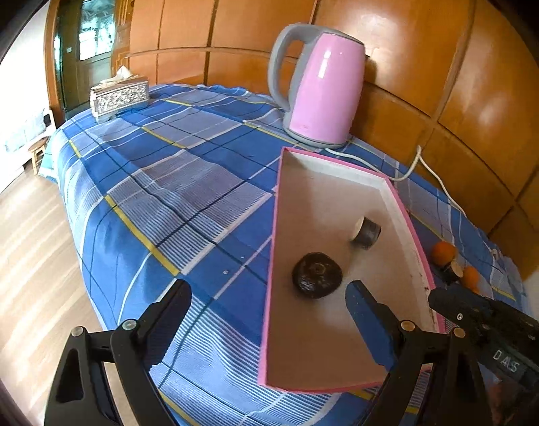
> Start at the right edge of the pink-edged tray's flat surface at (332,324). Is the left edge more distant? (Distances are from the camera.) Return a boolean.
False
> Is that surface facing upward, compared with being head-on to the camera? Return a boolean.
True
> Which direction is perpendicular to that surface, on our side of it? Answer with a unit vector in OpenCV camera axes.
x=0.18, y=-0.69, z=-0.71
